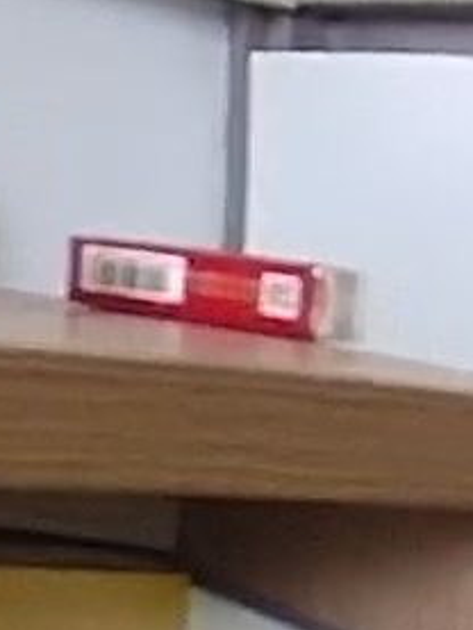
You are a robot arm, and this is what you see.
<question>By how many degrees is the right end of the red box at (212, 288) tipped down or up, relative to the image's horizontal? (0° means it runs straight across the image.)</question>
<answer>Down by 9°.</answer>
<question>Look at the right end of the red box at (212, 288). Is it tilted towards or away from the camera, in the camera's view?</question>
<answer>Towards the camera.</answer>
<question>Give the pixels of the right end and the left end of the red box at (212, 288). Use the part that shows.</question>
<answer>(355, 312) and (68, 268)</answer>
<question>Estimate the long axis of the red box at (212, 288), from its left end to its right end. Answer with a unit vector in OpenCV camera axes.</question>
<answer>[0.93, 0.12, -0.36]</answer>
